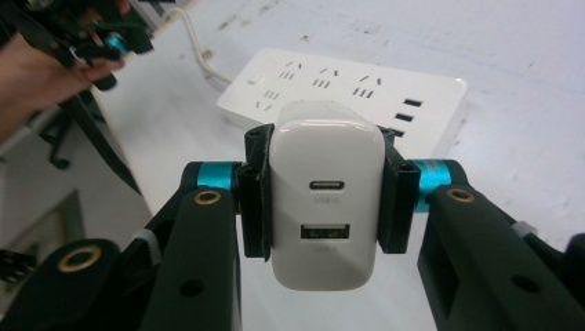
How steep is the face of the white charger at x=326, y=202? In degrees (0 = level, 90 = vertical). 52 degrees.
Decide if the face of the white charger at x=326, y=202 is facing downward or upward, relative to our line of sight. Down.
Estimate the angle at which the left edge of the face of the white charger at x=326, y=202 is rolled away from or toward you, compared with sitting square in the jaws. Away by 3 degrees.
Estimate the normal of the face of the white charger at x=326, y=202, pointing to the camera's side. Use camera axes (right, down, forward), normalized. (-0.04, 0.28, -0.96)
